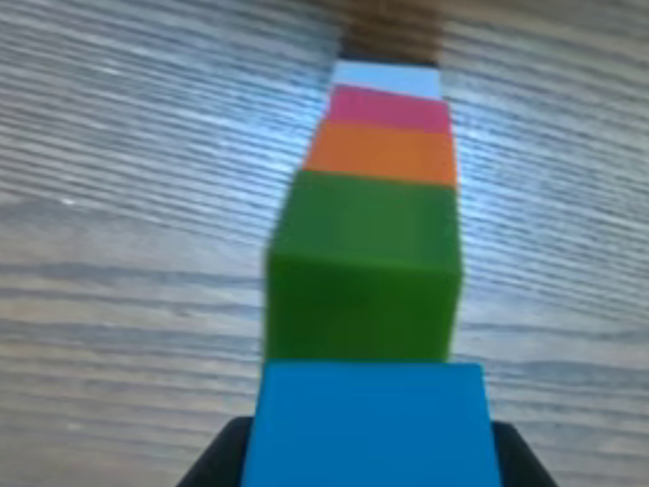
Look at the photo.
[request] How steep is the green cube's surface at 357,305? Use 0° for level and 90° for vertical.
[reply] 3 degrees
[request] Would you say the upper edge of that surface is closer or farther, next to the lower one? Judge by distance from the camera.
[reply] Closer
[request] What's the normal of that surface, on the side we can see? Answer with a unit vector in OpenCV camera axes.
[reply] [-0.09, 0.43, -0.90]
